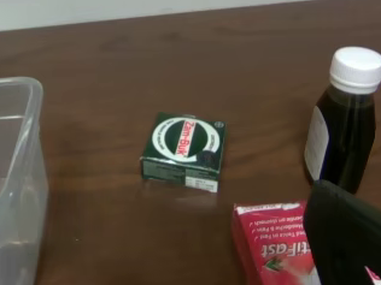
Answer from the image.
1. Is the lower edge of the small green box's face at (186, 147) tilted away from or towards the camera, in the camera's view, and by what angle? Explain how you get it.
Normal (right, down, forward): x=0.05, y=-0.69, z=-0.72
Result: 43 degrees towards
